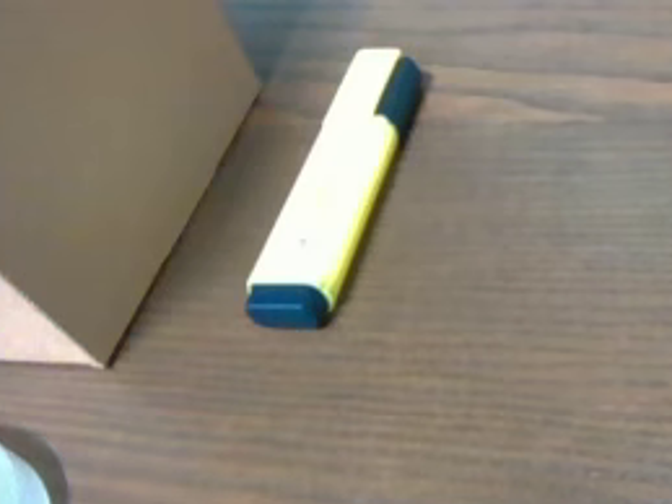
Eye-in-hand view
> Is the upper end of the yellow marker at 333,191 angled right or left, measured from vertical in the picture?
right
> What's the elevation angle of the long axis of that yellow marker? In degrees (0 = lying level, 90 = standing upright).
0°
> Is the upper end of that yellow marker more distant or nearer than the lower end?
more distant
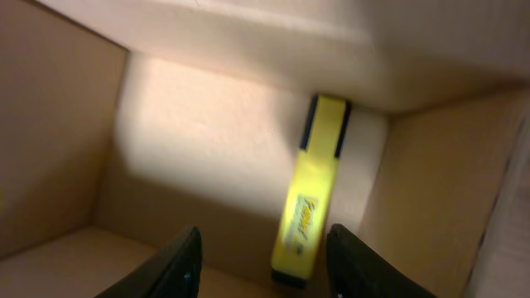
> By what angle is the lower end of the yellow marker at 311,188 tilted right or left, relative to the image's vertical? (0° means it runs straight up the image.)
left by 15°
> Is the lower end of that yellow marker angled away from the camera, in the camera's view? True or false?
true
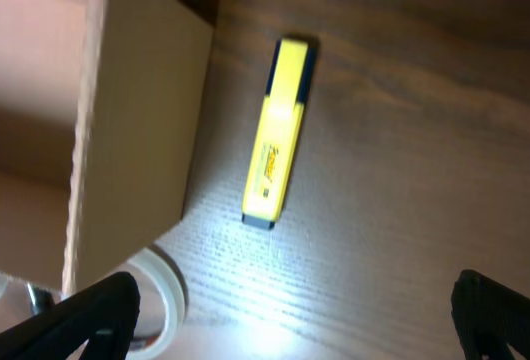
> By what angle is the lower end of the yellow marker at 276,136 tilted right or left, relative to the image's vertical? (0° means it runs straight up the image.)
left by 13°
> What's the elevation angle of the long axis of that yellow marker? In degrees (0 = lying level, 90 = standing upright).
1°
